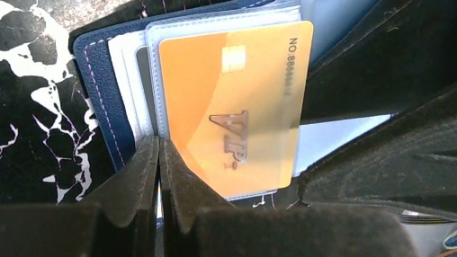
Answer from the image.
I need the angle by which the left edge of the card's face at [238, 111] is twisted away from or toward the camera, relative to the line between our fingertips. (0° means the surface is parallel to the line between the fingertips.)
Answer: 4 degrees toward
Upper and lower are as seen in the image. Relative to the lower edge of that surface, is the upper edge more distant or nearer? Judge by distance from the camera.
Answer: nearer
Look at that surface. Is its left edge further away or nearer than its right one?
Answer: nearer
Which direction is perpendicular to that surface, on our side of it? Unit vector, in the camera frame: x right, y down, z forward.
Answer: x=0.22, y=0.61, z=-0.76
